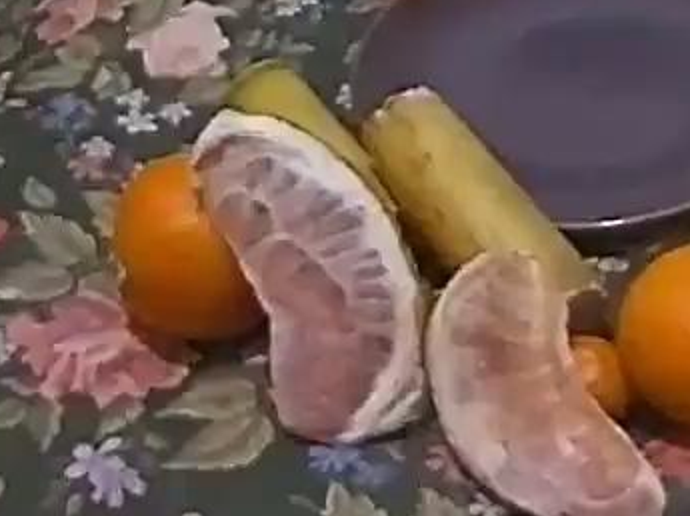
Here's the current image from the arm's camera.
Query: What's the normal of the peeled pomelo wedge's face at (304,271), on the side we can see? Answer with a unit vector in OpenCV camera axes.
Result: [-0.12, -0.03, -0.99]
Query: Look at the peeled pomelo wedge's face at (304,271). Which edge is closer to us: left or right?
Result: right
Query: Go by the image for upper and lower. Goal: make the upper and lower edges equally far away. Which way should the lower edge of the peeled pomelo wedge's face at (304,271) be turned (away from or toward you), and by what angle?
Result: turn it 1 degree away from me
